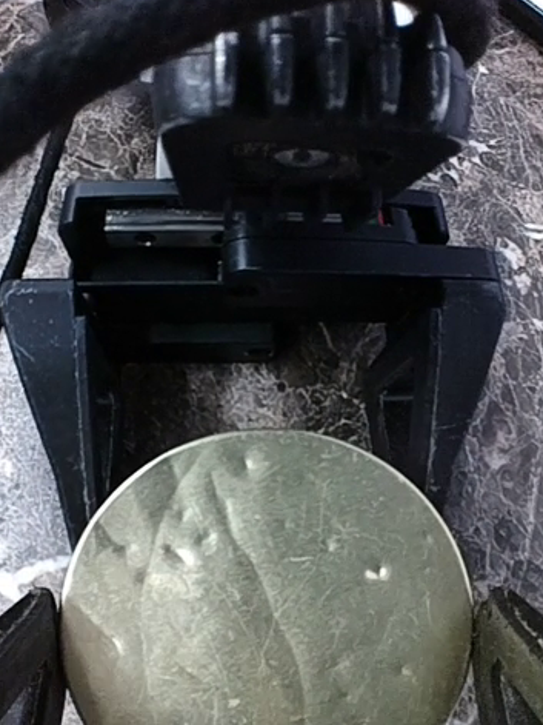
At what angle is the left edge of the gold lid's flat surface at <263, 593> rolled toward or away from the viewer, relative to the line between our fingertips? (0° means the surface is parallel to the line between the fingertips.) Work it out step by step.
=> Normal (right, down, forward): [0.07, -0.45, -0.89]
Line between the fingertips: [1.00, -0.01, 0.00]
Result: 4 degrees toward
